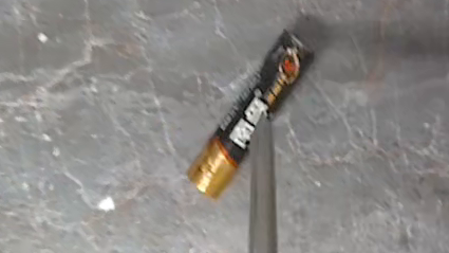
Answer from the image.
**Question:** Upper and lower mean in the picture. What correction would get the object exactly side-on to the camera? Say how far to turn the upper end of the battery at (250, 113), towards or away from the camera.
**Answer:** turn it away from the camera by 3 deg

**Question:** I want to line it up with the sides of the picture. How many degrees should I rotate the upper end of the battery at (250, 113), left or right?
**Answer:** turn it left by 34 deg

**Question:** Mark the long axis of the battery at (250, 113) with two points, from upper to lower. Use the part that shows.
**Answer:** (301, 39) and (199, 189)

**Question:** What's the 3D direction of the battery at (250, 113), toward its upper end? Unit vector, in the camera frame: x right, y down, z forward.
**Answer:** (0.59, -0.81, -0.09)

